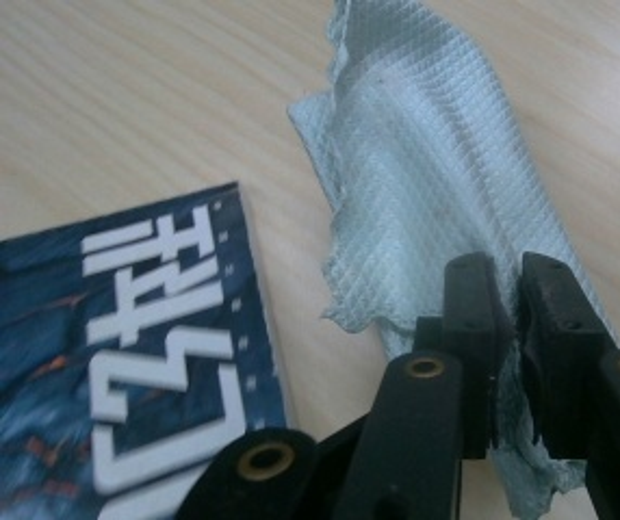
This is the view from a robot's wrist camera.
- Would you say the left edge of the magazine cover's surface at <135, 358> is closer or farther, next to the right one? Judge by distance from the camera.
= farther
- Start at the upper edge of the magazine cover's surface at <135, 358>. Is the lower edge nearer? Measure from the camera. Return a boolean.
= true
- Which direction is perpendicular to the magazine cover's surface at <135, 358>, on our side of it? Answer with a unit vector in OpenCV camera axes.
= [-0.22, -0.45, -0.87]
